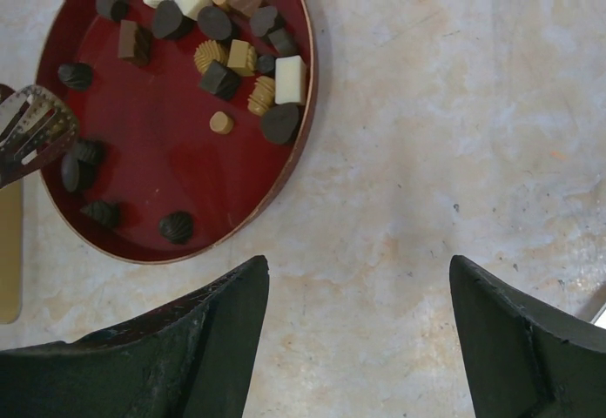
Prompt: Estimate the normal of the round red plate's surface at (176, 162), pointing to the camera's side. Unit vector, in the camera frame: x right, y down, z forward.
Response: x=-0.46, y=-0.06, z=-0.89

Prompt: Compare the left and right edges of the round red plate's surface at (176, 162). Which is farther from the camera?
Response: left

